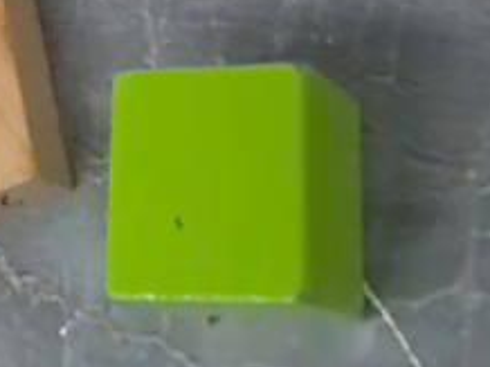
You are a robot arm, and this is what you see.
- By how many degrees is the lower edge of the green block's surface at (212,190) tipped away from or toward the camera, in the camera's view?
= Toward by 8 degrees
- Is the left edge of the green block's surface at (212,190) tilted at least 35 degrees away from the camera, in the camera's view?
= No
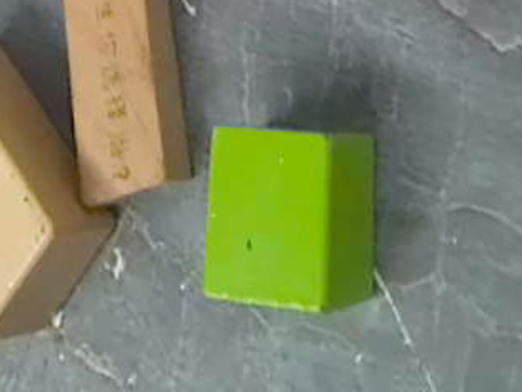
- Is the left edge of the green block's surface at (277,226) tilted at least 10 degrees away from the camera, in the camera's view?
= Yes
